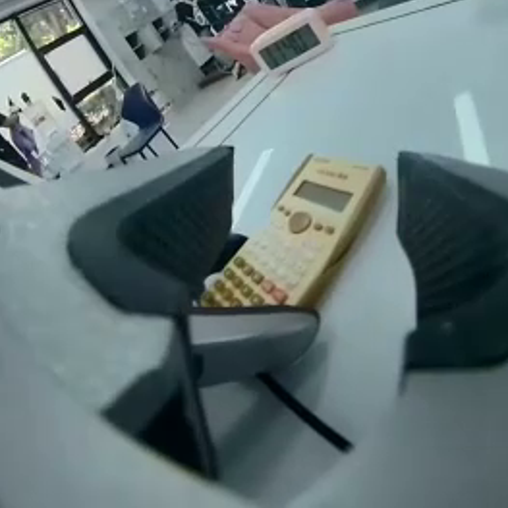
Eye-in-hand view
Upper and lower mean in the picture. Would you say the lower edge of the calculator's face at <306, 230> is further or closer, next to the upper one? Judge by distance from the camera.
closer
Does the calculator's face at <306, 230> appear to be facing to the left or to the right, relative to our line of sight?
to the left
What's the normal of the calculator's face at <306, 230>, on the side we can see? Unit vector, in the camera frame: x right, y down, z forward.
x=-0.63, y=-0.42, z=-0.65
